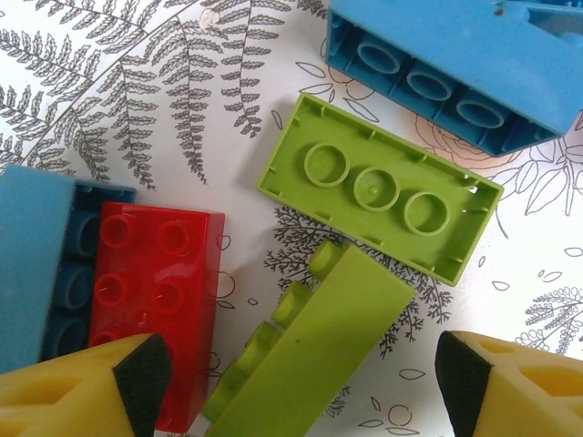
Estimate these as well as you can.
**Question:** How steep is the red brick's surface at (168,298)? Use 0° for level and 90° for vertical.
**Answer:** 4°

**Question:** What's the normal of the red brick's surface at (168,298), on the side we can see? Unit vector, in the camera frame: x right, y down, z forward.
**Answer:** x=-0.05, y=0.06, z=-1.00

